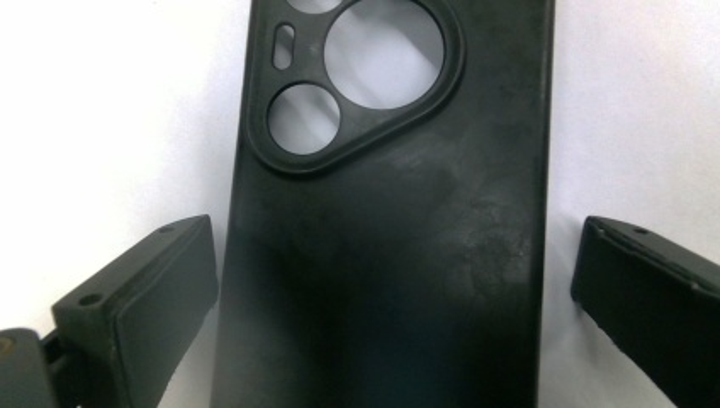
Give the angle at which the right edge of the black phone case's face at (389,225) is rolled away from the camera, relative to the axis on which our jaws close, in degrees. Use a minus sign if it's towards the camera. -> -6
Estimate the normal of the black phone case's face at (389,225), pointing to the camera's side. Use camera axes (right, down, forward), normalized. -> (-0.09, -0.03, -1.00)
